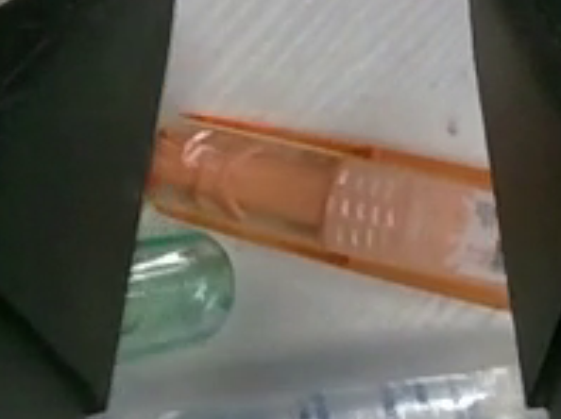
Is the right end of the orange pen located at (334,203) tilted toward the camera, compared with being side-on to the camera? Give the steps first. Ends: right (520,249); left (153,157)
Axis, left to right (right, down, forward): (0.96, 0.24, 0.11)
Result: no
